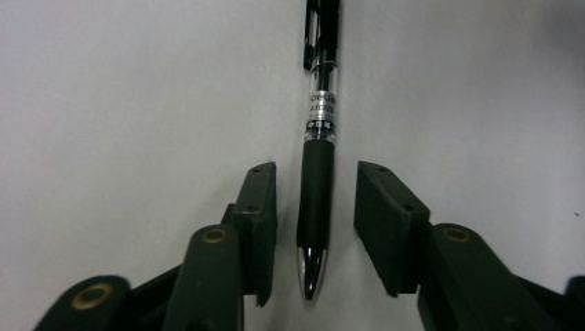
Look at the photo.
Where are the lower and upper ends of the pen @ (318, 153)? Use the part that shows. (313, 300) and (324, 0)
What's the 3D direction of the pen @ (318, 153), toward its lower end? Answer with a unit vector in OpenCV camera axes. (-0.06, 0.93, -0.35)
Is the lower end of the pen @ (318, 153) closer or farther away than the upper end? closer
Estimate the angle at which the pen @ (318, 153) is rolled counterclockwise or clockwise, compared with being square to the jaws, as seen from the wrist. CW by 5°
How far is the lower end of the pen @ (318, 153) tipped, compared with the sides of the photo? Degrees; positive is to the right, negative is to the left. -2
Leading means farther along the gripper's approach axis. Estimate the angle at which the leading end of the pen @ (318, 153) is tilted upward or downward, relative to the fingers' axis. up by 52°
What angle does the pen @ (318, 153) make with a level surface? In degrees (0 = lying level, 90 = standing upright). 1°
